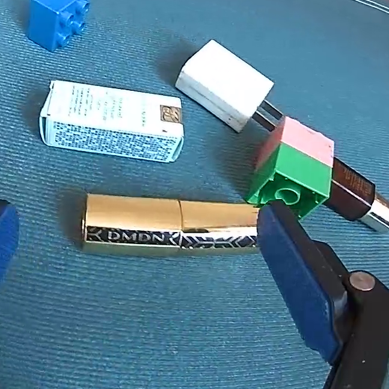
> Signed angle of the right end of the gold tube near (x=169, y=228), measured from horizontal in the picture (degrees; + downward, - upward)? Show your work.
Ends: right (x=257, y=227); left (x=81, y=224)
Result: 1
